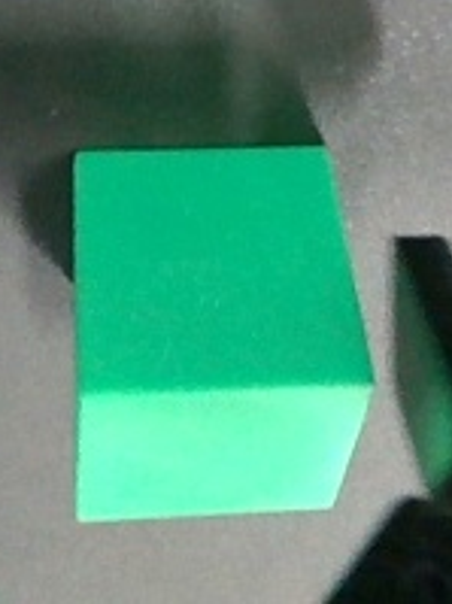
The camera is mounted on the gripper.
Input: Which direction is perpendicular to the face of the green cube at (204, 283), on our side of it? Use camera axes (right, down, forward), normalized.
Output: [0.08, -0.45, -0.89]
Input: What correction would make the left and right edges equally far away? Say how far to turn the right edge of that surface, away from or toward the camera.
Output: Turn it 4 degrees toward the camera.
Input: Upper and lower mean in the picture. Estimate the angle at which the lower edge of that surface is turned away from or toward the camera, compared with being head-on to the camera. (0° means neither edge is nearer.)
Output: 28 degrees toward the camera.
